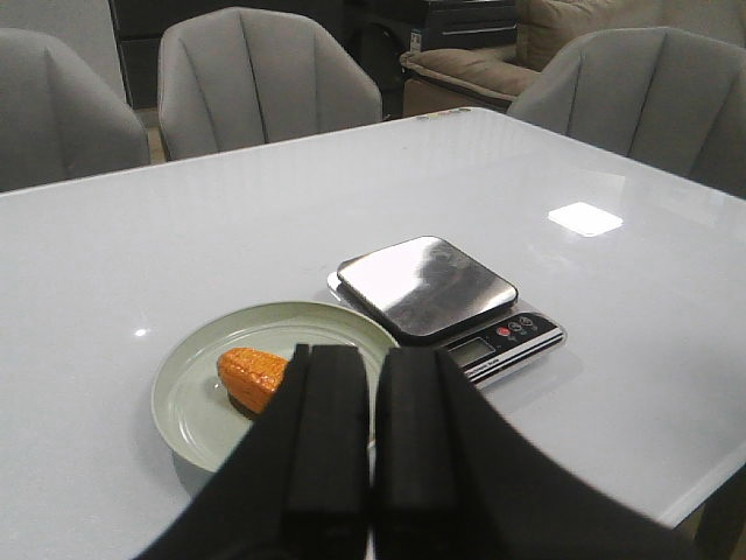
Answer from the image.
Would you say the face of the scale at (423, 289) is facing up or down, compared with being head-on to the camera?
Up.
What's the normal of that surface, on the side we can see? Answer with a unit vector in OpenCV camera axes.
(0.04, -0.83, -0.56)
